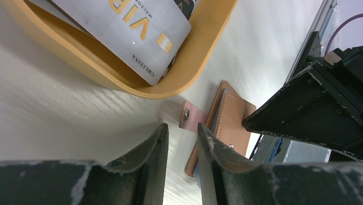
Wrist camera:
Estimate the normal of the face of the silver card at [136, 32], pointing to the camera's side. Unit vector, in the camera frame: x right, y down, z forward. x=0.66, y=0.12, z=-0.75
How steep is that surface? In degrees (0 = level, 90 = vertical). 1 degree
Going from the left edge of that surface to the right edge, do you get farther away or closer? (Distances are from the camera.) farther away
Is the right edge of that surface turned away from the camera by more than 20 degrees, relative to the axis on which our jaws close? yes
